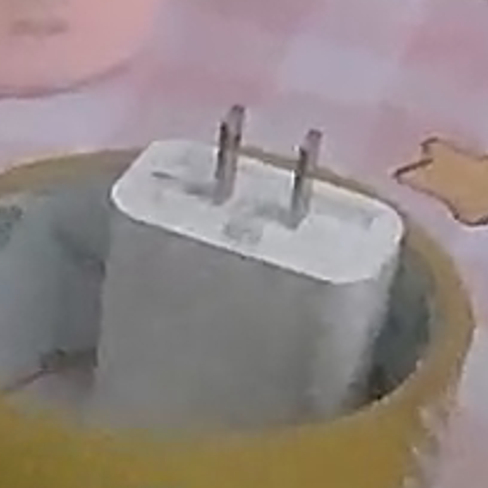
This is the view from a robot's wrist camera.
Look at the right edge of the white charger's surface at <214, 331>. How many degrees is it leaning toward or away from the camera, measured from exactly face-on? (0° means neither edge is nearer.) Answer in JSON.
{"direction": "toward", "degrees": 23}
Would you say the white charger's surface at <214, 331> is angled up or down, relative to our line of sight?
down
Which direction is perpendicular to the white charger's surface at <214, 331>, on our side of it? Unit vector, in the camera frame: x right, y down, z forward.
(-0.34, 0.39, -0.86)
